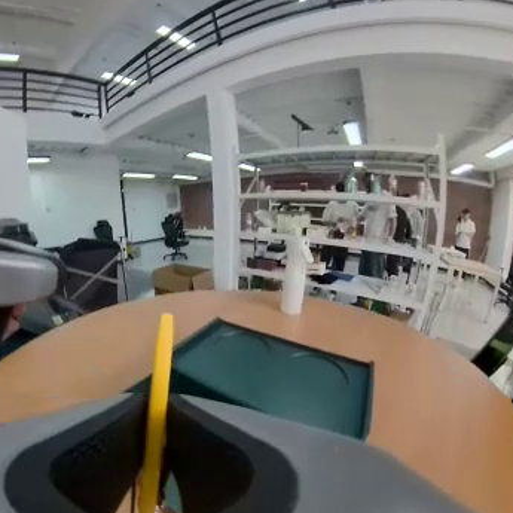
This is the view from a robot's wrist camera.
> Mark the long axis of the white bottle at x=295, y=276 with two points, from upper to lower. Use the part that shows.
x=300, y=237 and x=289, y=313
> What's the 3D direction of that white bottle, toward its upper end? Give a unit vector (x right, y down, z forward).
x=0.07, y=-0.98, z=-0.20
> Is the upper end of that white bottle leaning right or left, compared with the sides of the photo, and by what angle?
8° right.
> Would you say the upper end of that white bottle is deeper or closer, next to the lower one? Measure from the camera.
Closer.
